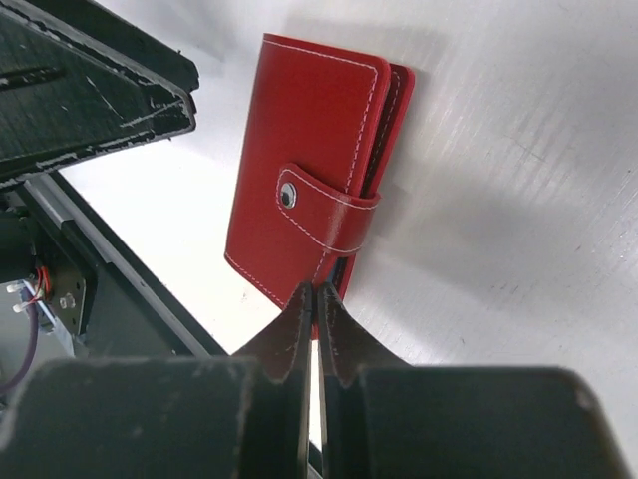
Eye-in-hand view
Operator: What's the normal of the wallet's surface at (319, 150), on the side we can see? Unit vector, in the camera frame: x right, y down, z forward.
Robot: [-0.72, 0.12, -0.68]
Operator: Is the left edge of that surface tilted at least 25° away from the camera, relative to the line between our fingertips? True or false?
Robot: true
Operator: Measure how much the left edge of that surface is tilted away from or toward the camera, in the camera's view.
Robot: 46° away
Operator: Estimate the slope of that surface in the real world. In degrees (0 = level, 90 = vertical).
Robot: 11°
